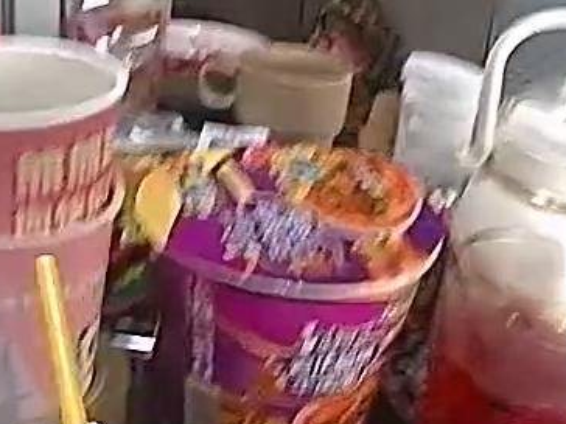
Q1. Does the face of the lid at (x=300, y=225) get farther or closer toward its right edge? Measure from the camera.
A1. Farther

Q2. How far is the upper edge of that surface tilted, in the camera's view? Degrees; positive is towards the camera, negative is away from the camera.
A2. -61

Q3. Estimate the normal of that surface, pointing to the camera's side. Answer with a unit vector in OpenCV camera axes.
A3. (0.08, -0.88, -0.46)

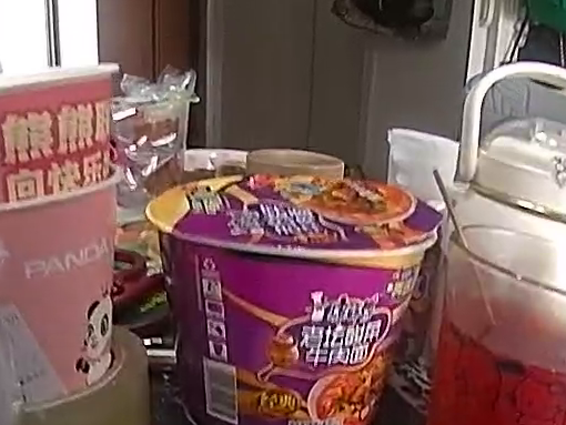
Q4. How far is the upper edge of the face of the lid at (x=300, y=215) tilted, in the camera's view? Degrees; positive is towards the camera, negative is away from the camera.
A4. -73

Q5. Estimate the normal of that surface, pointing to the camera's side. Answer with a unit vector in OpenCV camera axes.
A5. (0.03, -0.96, -0.28)

